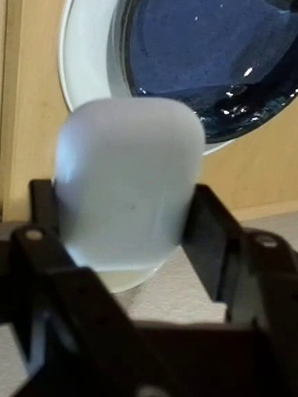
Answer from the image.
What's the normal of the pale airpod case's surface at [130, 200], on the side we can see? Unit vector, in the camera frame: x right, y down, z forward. x=0.31, y=0.43, z=-0.85
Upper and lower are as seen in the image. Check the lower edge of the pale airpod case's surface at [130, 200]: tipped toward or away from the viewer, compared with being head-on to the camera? Away from the viewer
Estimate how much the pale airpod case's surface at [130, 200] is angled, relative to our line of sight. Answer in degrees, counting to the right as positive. 18
